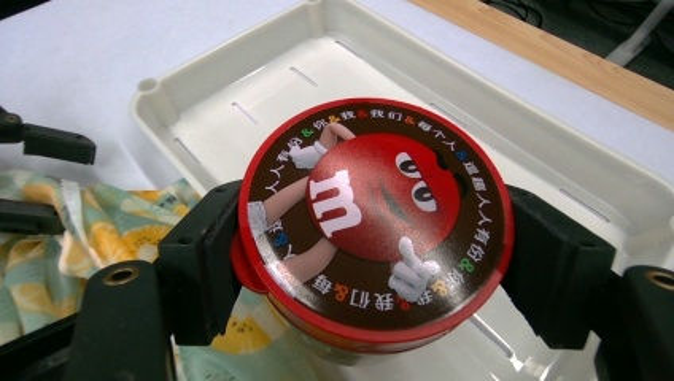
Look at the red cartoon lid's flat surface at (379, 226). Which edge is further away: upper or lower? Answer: Upper
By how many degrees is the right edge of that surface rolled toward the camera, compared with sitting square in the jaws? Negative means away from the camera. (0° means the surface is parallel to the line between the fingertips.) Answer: -1
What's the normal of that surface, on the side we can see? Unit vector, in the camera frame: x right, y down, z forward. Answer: x=0.03, y=-0.49, z=-0.87
